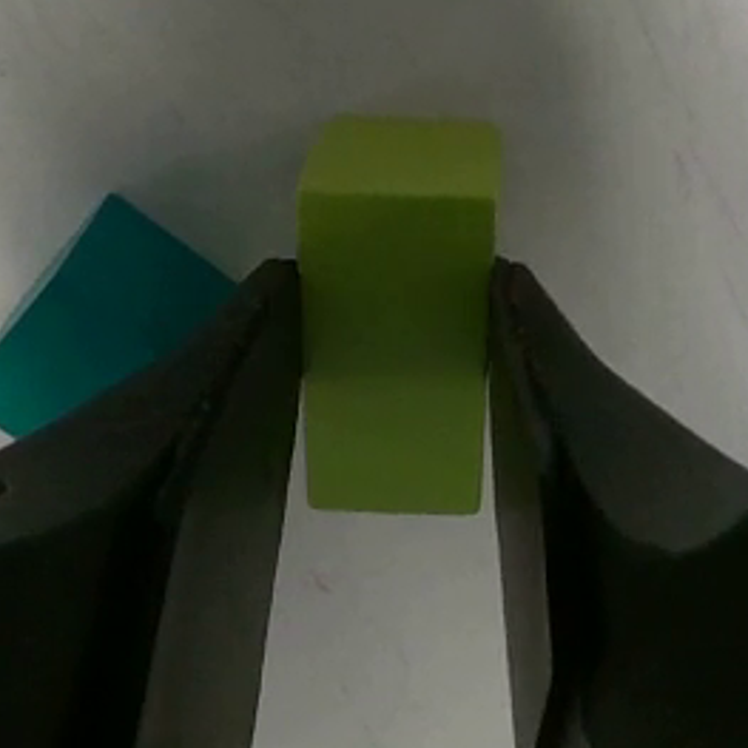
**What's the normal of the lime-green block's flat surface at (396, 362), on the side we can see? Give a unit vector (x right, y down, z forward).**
(-0.05, 0.56, -0.83)

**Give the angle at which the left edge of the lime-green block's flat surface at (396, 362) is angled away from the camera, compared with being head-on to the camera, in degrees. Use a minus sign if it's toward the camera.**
2

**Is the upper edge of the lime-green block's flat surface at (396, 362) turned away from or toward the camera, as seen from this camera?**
Toward

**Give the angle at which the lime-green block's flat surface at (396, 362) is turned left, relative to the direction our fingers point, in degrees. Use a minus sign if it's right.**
-1

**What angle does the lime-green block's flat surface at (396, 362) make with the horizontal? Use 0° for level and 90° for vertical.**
2°

